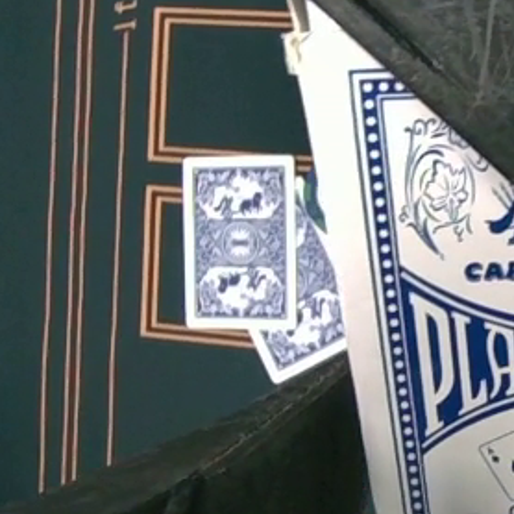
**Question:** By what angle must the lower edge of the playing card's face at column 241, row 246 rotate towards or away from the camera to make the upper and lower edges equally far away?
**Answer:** Turn it 3° towards the camera.

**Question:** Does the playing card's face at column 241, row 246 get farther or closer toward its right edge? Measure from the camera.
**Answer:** Closer.

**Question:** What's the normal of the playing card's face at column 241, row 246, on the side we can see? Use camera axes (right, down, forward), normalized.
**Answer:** [-0.56, 0.05, -0.83]

